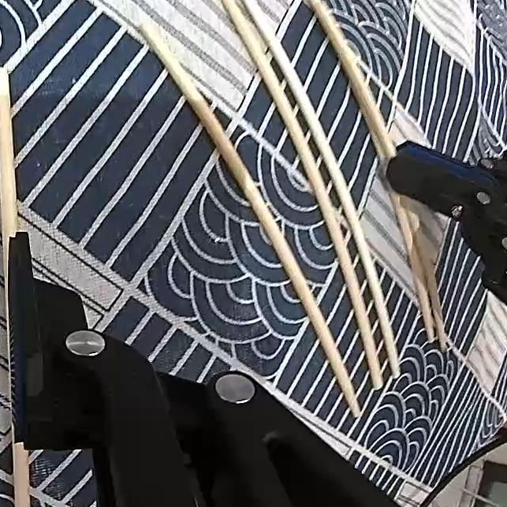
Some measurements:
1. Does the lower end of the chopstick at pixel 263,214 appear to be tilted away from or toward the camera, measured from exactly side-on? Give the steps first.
Ends: lower 356,417; upper 142,22
Axis, upper to lower (right, down, forward): [0.47, 0.80, 0.37]
Result: away
